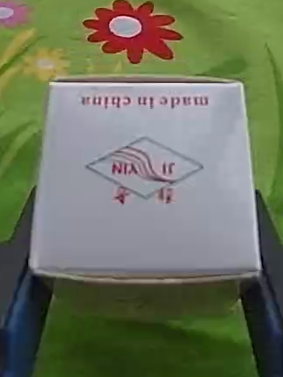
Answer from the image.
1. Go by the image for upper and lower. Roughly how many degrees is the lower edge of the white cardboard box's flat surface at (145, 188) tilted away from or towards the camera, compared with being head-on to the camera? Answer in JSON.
{"direction": "towards", "degrees": 22}
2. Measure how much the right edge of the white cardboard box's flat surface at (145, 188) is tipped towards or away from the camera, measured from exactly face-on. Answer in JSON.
{"direction": "towards", "degrees": 1}
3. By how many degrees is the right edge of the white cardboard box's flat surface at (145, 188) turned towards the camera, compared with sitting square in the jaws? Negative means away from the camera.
1
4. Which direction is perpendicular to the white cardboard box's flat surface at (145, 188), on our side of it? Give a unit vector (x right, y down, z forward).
(-0.02, -0.38, -0.92)
